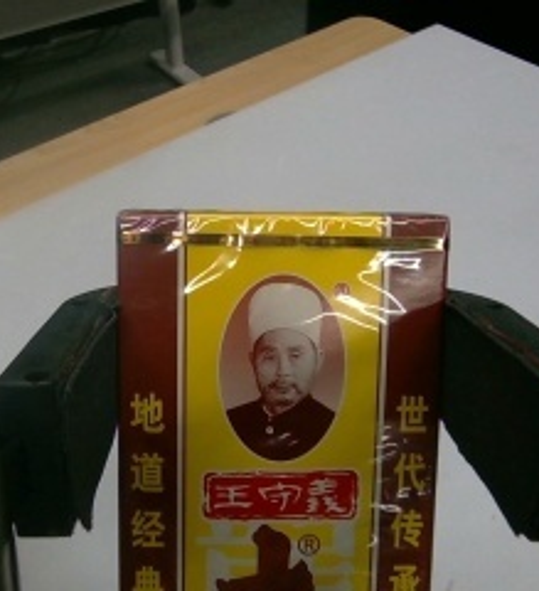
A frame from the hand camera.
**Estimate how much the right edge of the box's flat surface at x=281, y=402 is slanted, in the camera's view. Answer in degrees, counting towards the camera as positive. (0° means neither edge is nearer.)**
-7

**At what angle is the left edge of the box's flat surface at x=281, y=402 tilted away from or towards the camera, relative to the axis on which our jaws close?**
1° towards

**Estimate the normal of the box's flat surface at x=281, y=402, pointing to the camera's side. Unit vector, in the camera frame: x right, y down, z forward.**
(0.09, 0.05, -0.99)

